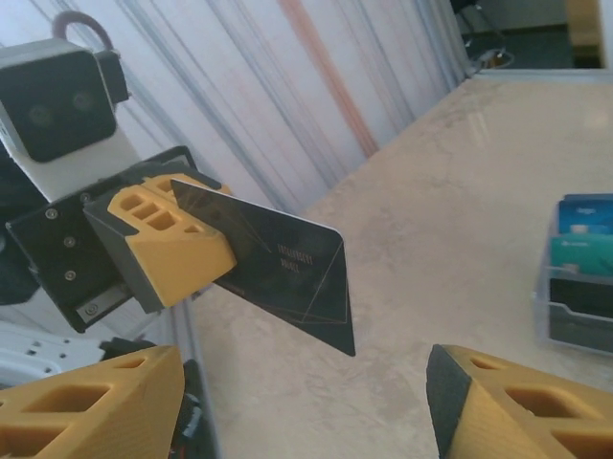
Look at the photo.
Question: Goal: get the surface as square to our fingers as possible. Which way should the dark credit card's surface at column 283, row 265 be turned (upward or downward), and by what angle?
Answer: turn it upward by 9°

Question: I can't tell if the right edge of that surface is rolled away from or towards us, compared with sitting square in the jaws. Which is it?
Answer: towards us

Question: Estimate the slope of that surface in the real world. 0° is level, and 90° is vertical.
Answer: 71°

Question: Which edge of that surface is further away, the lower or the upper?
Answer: the lower edge

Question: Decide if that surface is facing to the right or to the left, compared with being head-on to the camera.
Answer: to the left

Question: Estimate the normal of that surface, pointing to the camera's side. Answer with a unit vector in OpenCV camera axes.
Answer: (-0.63, 0.46, -0.63)

